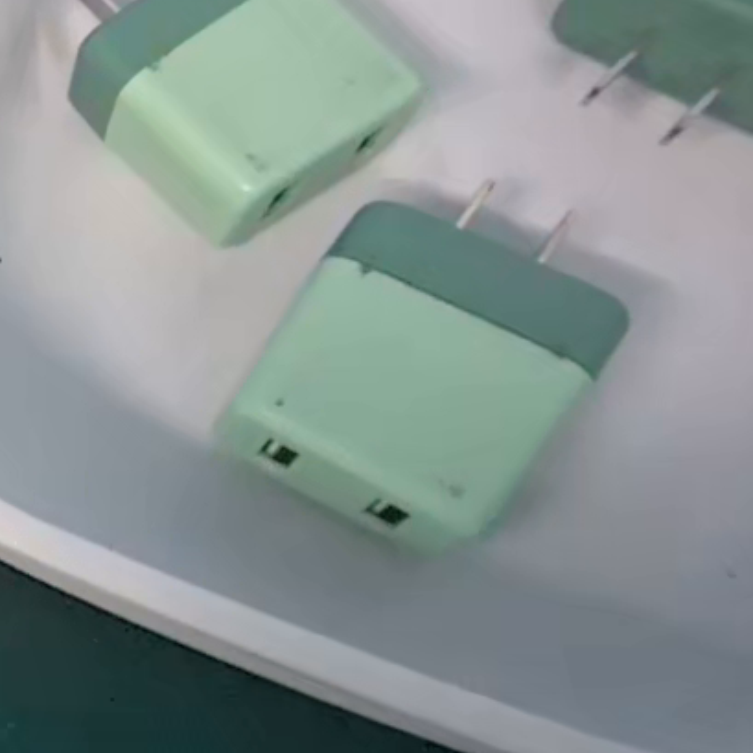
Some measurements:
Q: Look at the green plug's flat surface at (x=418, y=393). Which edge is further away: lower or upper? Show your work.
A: Normal (right, down, forward): (0.22, -0.31, -0.93)
Result: upper
